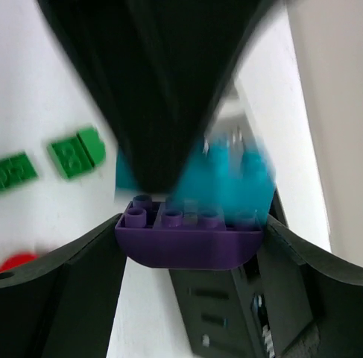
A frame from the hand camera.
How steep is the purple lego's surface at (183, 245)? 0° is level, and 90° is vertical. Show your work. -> Normal (right, down, forward): (-0.07, 0.42, -0.91)
Up: (0.54, -0.21, -0.81)
Result: 52°.
